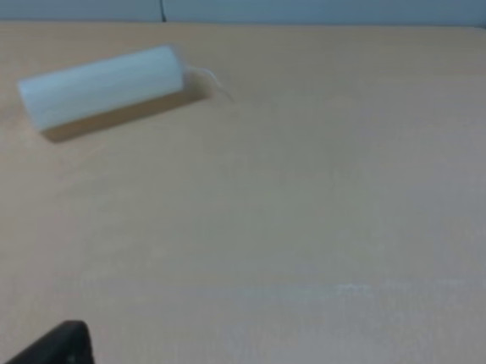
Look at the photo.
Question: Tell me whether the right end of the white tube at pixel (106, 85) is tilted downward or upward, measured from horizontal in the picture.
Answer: Upward.

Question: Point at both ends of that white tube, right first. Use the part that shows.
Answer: (181, 64) and (26, 108)

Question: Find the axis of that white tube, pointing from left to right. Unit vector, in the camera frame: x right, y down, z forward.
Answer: x=0.90, y=-0.34, z=0.28

